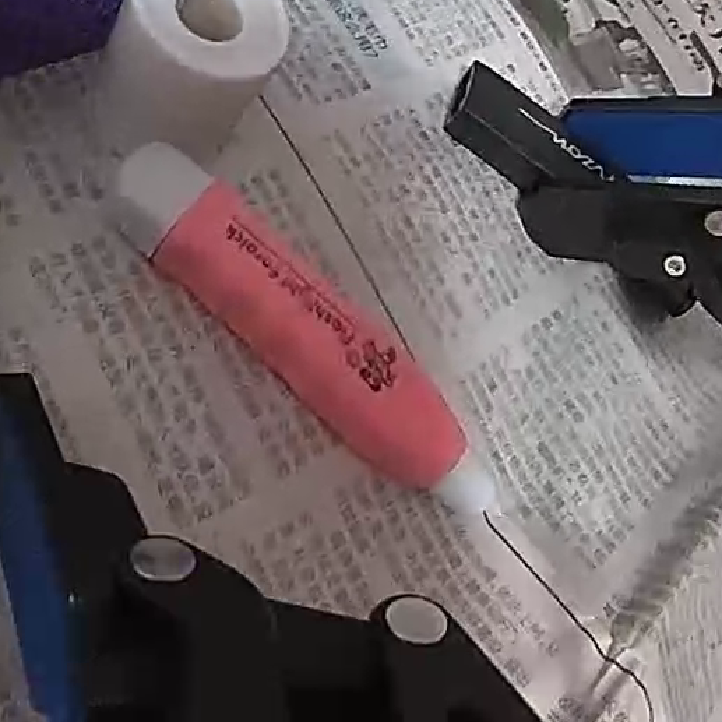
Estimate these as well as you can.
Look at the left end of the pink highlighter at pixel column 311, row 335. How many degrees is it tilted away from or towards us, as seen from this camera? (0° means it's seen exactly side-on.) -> 10 degrees towards
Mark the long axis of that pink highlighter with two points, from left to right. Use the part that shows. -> column 124, row 161 and column 486, row 514
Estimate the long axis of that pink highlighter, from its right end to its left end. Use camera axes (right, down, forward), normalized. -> x=-0.71, y=-0.67, z=-0.23
